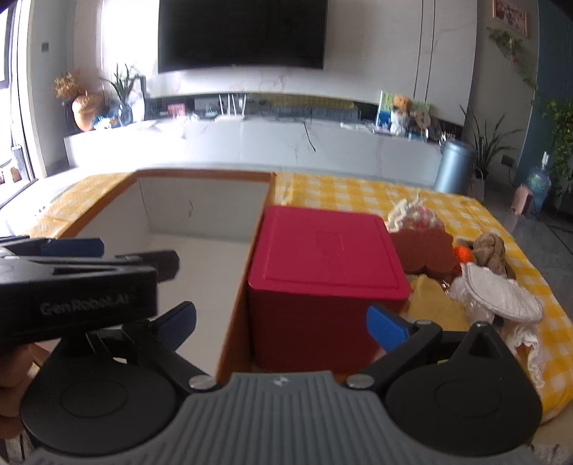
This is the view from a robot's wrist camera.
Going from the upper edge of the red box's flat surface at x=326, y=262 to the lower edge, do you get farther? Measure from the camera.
No
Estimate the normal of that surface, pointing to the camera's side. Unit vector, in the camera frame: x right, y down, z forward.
x=0.06, y=-0.81, z=-0.58
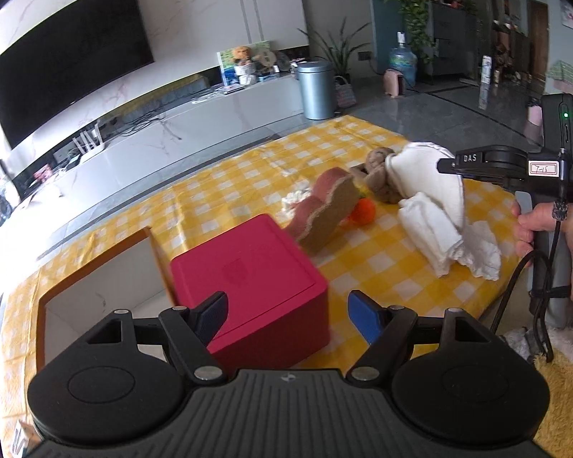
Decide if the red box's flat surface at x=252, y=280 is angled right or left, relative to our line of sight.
Left
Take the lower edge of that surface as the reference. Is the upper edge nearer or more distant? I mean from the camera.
More distant
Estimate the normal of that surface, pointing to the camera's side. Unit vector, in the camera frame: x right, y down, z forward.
x=-0.16, y=-0.71, z=-0.69
